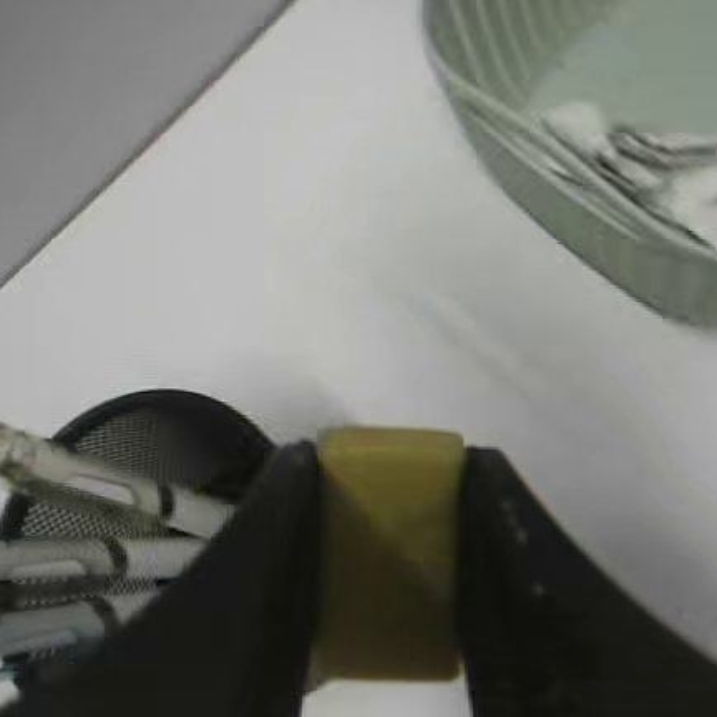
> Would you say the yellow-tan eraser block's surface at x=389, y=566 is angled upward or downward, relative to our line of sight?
downward
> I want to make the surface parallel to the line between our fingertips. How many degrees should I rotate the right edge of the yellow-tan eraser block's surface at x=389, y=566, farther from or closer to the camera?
turn it closer to the camera by 1°
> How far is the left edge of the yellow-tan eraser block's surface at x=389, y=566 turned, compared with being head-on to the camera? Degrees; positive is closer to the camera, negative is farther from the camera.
2
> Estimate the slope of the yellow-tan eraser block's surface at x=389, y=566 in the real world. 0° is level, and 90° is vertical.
28°
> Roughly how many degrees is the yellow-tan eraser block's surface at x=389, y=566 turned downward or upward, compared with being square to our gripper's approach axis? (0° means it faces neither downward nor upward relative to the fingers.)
upward by 16°
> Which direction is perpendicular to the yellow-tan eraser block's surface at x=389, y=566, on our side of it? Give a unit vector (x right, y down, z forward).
x=0.00, y=0.17, z=-0.99
